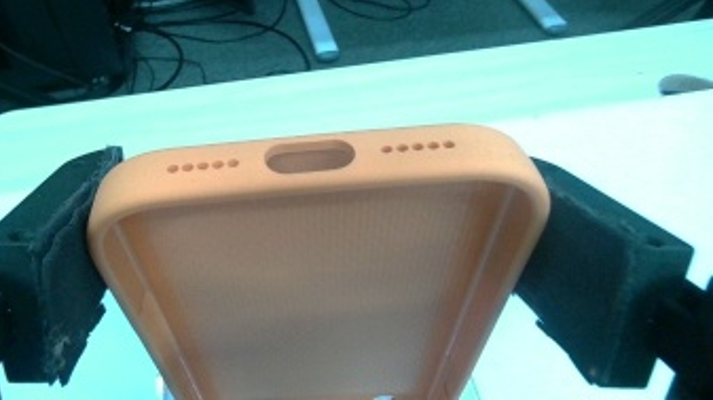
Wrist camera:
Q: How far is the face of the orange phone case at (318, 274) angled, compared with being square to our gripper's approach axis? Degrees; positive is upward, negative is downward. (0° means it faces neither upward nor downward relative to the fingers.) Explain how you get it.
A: Normal (right, down, forward): [0.15, 0.72, -0.68]
Fingers: [-0.18, -0.41, 0.89]
Result: -22
